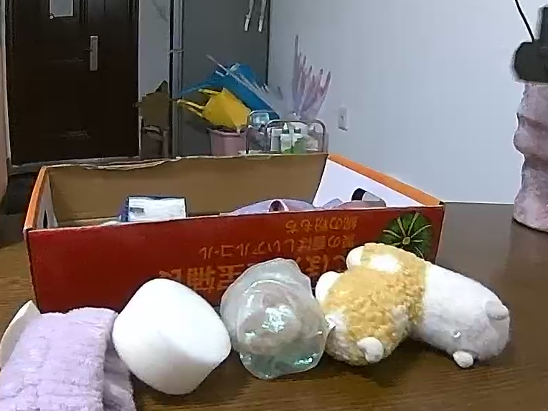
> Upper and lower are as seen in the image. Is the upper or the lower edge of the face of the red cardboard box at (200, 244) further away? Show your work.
Normal (right, down, forward): (0.34, 0.31, -0.89)
Result: lower
